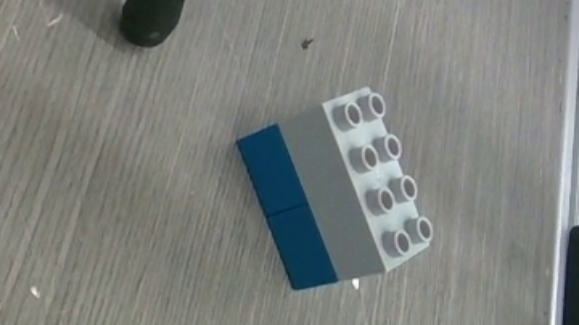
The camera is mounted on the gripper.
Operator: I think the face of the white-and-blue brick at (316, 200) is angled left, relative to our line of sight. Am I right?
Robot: Yes
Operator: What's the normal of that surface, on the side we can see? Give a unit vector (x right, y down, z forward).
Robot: x=-0.50, y=0.20, z=-0.84
